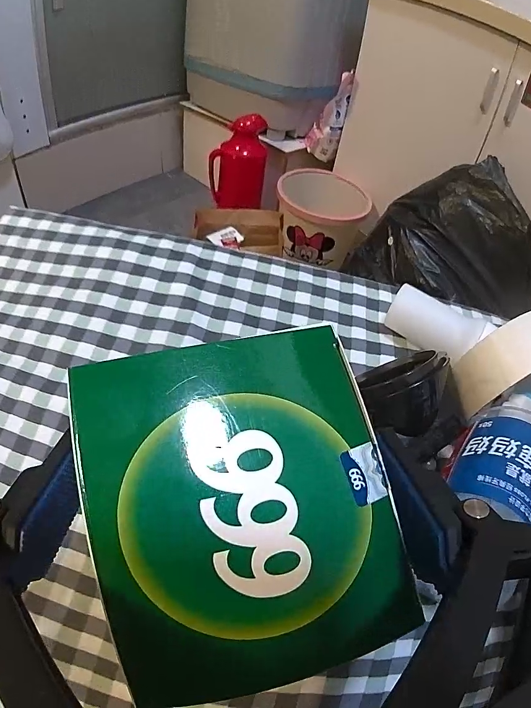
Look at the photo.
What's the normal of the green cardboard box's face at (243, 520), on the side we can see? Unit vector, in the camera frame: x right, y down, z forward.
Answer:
x=0.14, y=-0.44, z=-0.89
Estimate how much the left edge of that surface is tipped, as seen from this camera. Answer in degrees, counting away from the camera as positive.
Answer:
-5
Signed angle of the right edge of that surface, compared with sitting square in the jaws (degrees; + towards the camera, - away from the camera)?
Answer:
-2
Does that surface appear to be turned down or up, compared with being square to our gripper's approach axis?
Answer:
Up
